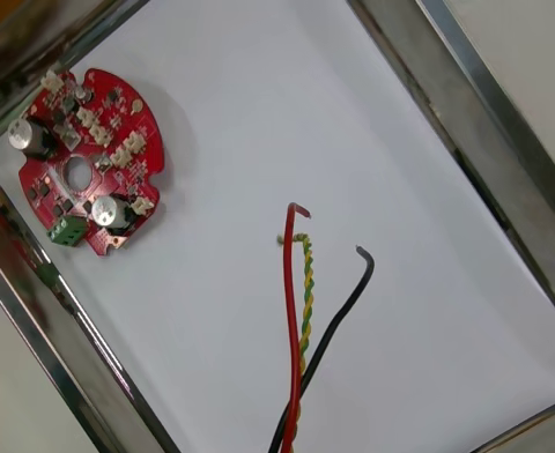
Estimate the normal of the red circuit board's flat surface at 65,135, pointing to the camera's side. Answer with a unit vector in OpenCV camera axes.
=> [-0.22, -0.09, -0.97]
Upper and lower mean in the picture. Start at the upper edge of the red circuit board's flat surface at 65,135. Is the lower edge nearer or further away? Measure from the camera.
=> Nearer
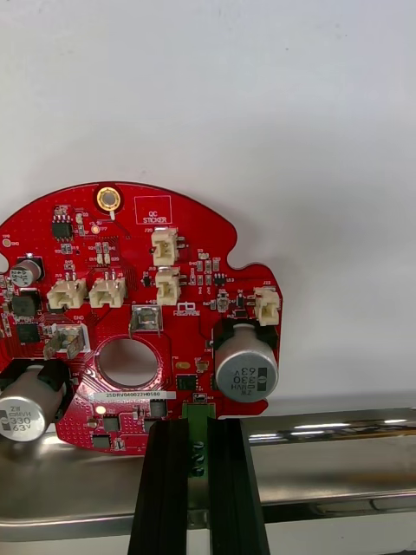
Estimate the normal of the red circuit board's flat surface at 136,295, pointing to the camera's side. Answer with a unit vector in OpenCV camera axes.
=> [0.05, 0.34, -0.94]
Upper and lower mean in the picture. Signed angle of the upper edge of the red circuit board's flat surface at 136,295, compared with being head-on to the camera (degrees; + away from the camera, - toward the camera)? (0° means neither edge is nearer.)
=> -23
